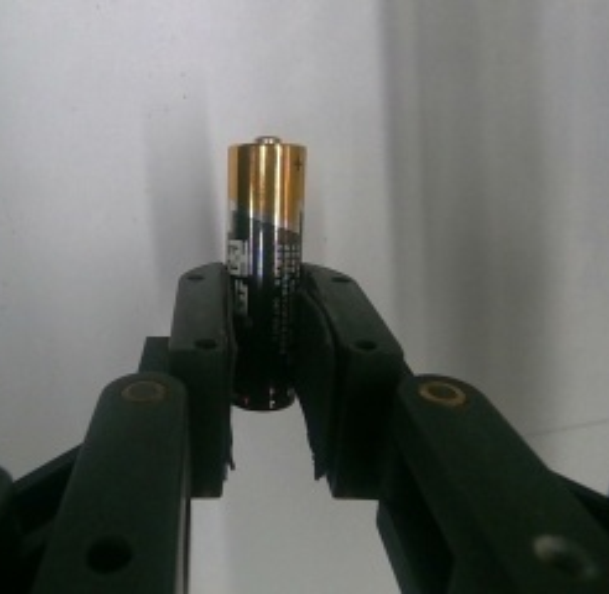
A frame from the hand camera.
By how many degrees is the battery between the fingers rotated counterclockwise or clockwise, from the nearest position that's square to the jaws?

0 degrees.

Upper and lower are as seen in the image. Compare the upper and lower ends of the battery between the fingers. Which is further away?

The lower end.

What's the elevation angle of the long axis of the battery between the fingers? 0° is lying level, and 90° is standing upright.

1 degree.

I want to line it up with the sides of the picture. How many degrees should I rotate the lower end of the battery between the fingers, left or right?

Turn it right by 1 degree.

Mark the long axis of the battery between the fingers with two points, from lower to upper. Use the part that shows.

263,410 and 269,137

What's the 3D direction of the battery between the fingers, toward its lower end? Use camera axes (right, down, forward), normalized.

x=-0.04, y=0.97, z=0.24

